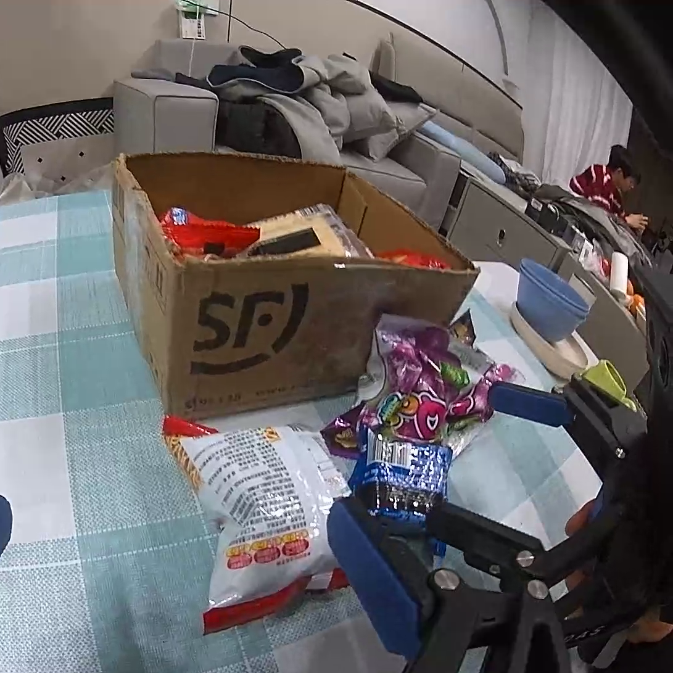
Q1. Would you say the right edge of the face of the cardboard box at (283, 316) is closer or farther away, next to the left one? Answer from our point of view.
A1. Farther away

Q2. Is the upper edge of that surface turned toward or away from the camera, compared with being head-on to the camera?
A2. Toward

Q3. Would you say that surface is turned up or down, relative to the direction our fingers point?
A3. Down

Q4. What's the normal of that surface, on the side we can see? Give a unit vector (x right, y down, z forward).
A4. [0.50, 0.65, -0.58]

